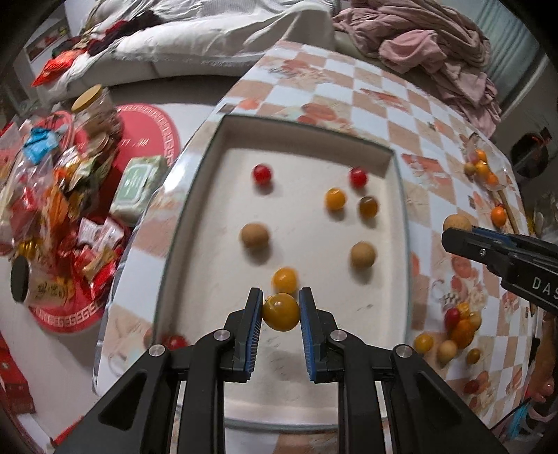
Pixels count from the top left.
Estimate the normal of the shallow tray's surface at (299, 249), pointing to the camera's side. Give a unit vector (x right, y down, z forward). (0.10, -0.38, -0.92)
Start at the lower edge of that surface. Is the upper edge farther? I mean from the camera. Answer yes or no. yes
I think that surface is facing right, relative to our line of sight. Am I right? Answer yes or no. yes
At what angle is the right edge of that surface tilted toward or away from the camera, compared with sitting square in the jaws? 5 degrees away
